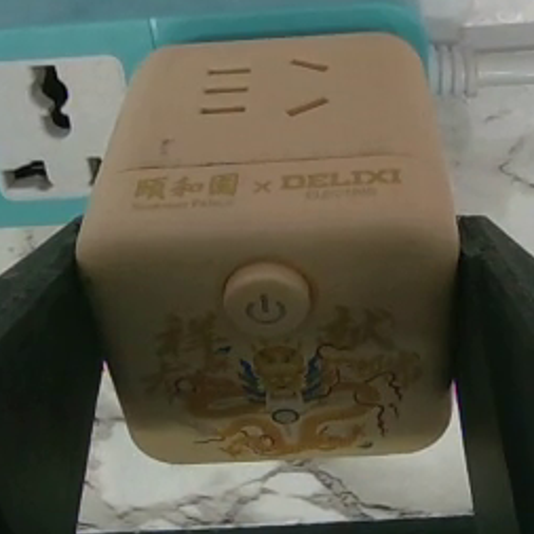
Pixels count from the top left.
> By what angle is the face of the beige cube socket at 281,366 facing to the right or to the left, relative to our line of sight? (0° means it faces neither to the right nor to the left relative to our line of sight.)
2 degrees to the left.
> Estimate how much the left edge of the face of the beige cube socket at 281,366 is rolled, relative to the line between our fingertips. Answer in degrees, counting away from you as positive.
-1
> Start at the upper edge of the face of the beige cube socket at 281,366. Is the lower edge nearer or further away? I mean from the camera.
Further away.
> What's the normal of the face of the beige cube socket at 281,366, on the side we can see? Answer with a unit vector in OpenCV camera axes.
[-0.04, 0.62, -0.78]
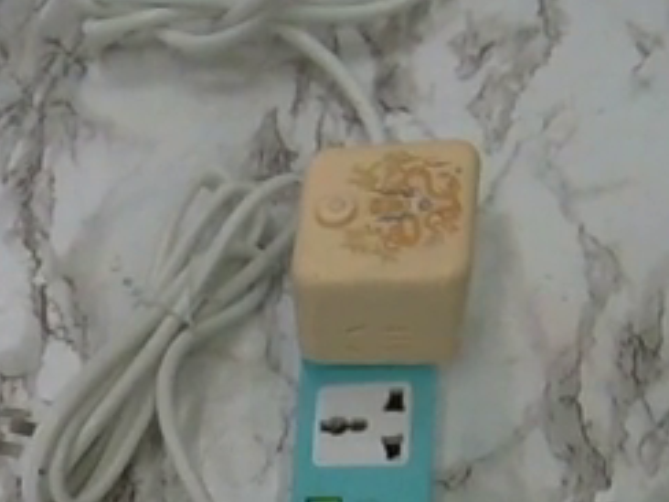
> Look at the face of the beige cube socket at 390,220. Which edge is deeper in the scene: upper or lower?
The upper edge.
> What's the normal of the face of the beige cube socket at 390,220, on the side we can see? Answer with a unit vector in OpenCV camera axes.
[-0.06, -0.56, -0.83]
